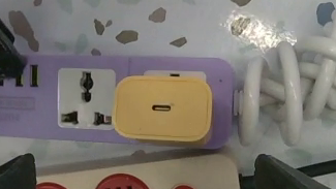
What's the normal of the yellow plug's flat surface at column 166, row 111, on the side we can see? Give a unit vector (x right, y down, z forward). (-0.09, -0.13, -0.99)
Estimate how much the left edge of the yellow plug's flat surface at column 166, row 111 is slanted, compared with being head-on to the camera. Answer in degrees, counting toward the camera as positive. -5
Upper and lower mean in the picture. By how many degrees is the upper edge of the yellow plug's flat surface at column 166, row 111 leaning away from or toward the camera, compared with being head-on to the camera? Away by 5°.
